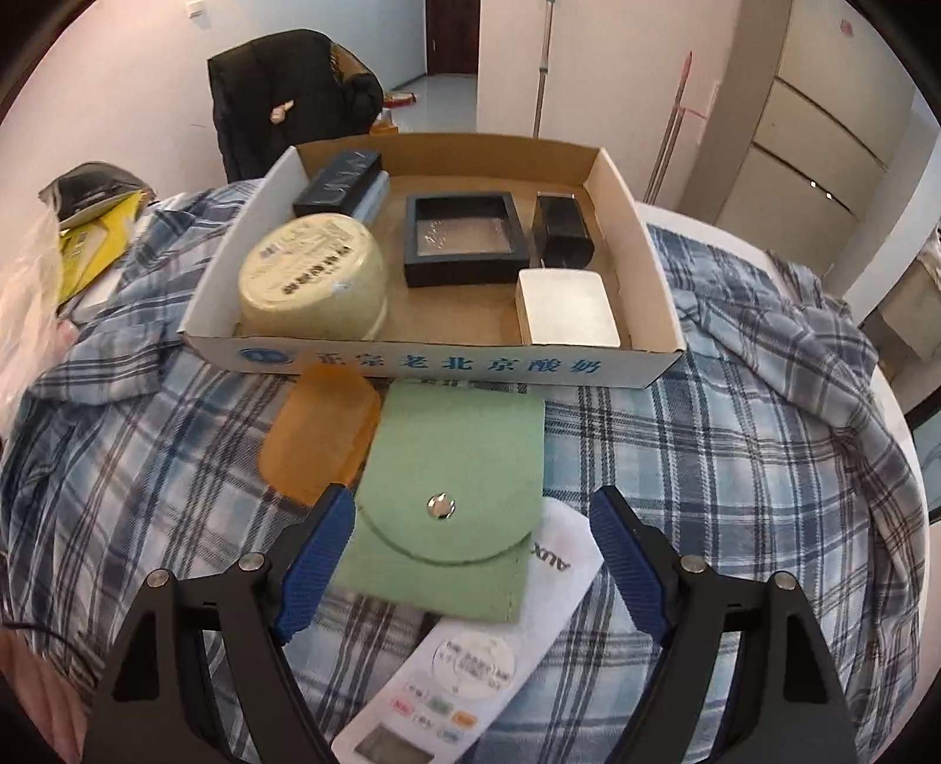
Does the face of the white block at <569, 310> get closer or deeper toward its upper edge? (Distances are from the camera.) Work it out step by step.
Normal (right, down, forward): (0.02, -0.44, -0.90)
Result: deeper
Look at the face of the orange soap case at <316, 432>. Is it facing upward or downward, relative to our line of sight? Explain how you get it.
Normal (right, down, forward): (0.05, -0.50, -0.87)
Result: upward
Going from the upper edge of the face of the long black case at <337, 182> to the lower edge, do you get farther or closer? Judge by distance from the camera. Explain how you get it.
Normal (right, down, forward): (0.08, -0.43, -0.90)
Result: closer
